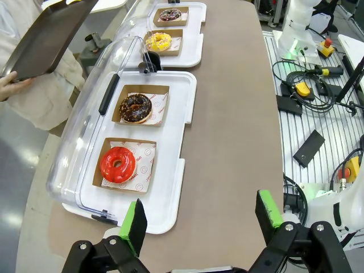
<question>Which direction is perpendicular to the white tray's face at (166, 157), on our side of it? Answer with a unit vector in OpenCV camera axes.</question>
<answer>[-0.05, -0.45, -0.89]</answer>
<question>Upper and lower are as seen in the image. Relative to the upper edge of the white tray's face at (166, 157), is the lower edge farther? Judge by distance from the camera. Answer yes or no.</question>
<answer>No.</answer>
